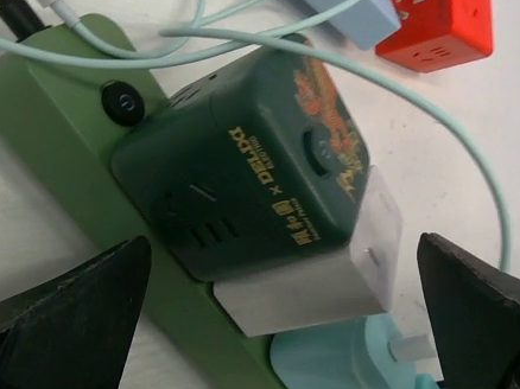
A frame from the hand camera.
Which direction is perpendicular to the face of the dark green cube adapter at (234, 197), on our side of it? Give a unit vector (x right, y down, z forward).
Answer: x=-0.34, y=0.54, z=-0.77
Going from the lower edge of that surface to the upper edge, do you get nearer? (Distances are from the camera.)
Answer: Yes
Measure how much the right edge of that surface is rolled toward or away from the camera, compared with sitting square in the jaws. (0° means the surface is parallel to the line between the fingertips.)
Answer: 15 deg toward
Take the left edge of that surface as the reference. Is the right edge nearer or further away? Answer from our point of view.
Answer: Nearer
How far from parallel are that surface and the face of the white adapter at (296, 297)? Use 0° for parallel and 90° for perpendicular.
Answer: 3 deg
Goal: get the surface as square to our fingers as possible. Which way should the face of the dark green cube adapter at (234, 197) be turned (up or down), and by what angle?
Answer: Turn it 17 deg down
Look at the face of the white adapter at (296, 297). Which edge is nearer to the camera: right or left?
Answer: Right
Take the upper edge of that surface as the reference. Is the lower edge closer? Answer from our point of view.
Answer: No
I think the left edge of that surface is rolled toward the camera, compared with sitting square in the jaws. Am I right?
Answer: No
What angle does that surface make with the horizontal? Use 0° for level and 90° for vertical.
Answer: 70 deg
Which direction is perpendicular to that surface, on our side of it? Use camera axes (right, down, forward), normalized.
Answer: x=-0.33, y=0.58, z=-0.74
